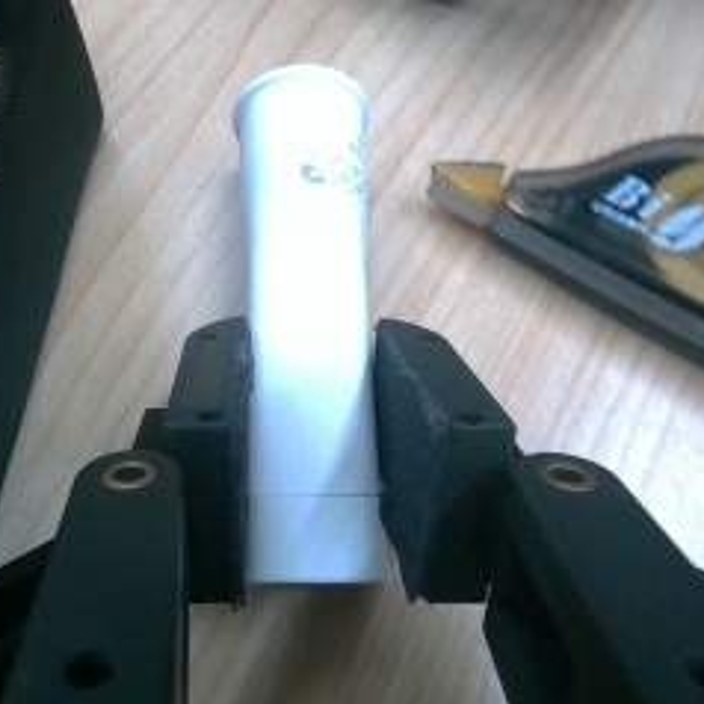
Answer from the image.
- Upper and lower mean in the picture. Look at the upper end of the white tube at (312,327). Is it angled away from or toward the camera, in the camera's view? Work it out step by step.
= Ends: upper (304,66); lower (319,581)
Axis, lower to upper (right, down, forward): (-0.04, -0.97, 0.24)
Result: away from the camera
